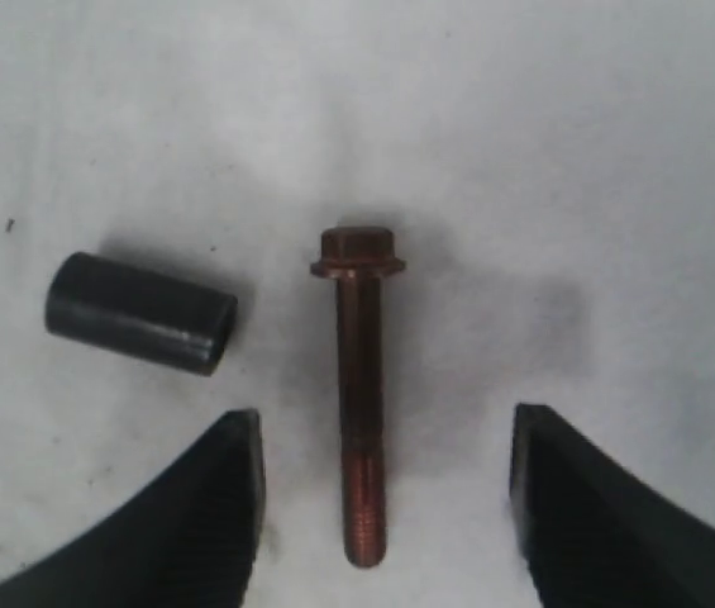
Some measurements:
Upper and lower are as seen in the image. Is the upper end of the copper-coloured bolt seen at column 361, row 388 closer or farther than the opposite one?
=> closer
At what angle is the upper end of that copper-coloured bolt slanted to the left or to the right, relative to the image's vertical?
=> 2° to the left
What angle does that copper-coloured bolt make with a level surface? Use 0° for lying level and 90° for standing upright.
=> 2°
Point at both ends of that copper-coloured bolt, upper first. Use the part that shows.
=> column 356, row 226 and column 366, row 568
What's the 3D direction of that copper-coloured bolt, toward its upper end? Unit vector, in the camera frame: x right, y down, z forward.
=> (-0.03, -0.99, -0.15)
